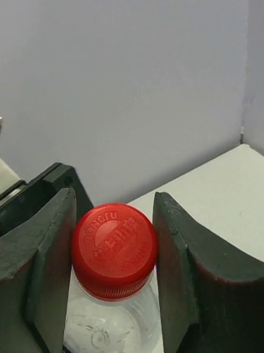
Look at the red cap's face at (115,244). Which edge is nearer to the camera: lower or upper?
Lower
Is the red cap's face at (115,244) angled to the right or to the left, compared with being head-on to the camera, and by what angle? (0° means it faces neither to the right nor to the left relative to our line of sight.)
1° right
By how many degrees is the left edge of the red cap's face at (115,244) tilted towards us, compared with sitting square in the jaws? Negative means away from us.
2
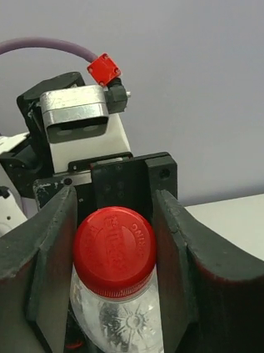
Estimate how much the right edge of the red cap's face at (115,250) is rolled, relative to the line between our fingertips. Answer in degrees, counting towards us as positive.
-1
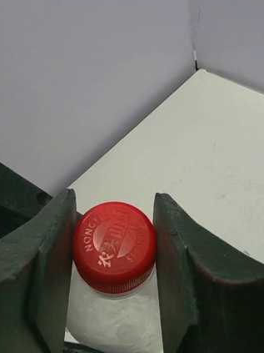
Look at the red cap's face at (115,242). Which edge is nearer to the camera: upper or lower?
Lower
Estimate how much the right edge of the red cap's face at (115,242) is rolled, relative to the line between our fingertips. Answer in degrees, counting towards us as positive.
4
